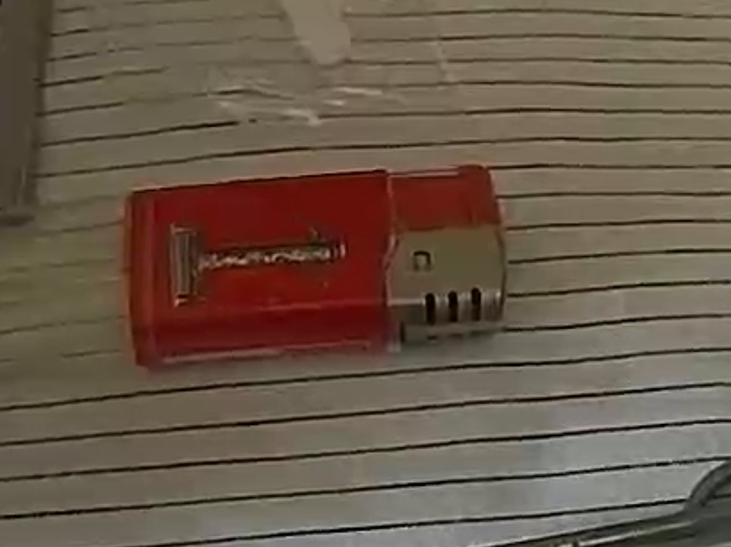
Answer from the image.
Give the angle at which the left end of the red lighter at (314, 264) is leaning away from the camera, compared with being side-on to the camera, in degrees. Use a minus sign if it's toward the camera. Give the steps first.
Ends: left (126, 281); right (503, 252)
Axis, right to left (right, down, forward): x=-0.99, y=0.07, z=-0.10
Result: -3
